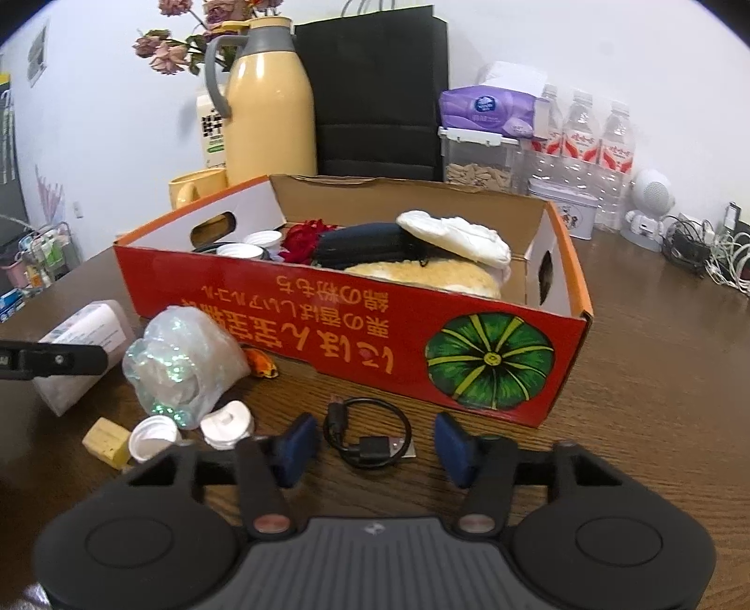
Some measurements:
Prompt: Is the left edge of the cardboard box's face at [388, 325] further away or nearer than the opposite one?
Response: further away

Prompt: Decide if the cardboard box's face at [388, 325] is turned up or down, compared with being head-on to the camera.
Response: down

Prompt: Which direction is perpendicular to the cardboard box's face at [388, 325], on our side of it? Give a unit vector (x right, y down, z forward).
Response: [-0.36, 0.52, -0.78]

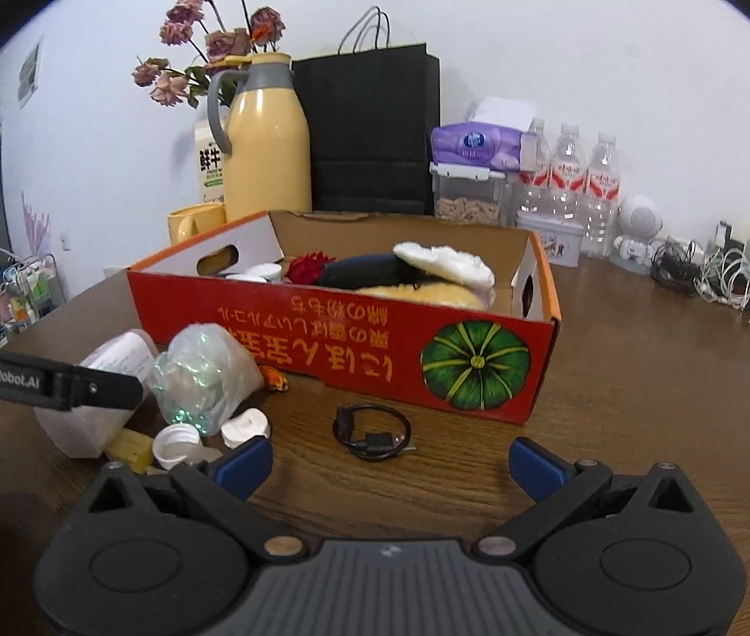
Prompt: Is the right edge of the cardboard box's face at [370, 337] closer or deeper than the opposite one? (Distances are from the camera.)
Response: closer

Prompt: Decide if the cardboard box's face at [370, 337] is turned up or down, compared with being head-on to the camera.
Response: down

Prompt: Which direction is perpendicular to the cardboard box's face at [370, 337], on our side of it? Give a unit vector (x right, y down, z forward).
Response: [-0.33, 0.46, -0.82]

